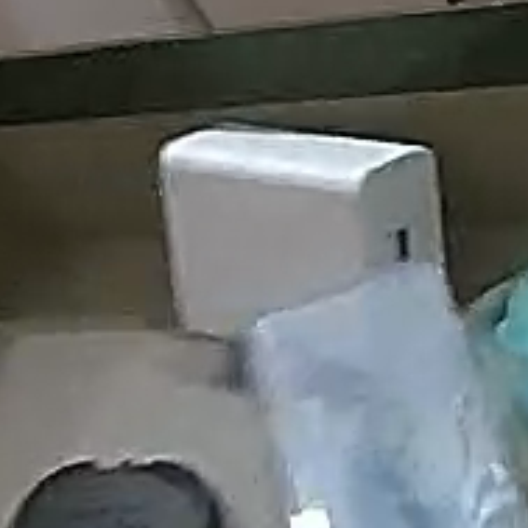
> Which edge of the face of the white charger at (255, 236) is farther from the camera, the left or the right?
The left edge.
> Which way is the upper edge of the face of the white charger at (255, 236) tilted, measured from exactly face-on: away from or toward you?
Toward.
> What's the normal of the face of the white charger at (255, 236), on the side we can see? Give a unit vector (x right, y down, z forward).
x=-0.59, y=0.28, z=-0.76
